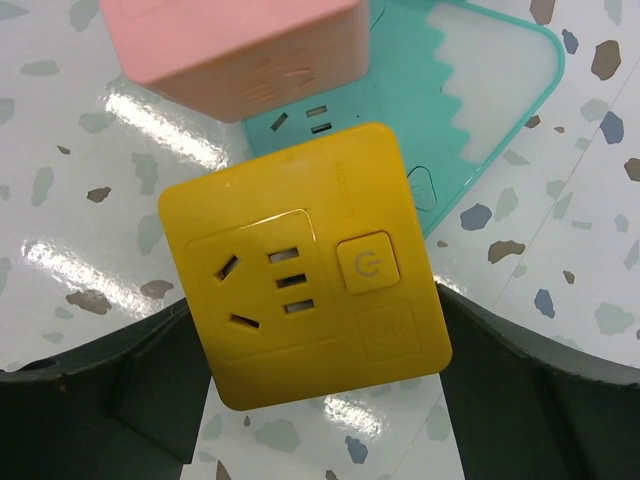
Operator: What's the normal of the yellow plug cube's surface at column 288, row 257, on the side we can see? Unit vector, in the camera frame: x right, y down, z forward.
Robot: [-0.15, 0.14, -0.98]
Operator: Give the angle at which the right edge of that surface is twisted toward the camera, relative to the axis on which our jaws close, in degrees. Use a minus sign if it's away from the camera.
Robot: 7
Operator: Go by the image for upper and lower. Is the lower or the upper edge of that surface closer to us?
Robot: The upper edge
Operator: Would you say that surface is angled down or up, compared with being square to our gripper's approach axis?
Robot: Up
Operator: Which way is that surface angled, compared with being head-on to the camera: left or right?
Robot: Left
